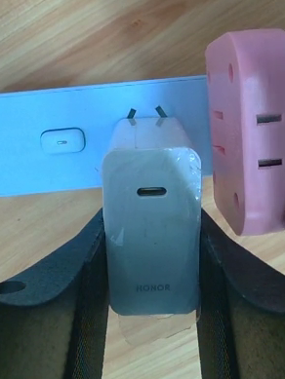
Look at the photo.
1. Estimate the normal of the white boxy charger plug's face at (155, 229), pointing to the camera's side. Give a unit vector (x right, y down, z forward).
x=-0.02, y=0.32, z=-0.95
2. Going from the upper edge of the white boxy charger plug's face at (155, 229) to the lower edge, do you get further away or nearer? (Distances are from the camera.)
Further away
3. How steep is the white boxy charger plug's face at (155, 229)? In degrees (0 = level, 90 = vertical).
4°
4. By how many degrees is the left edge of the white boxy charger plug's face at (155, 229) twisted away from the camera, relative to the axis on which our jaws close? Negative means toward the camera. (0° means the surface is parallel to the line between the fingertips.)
-1
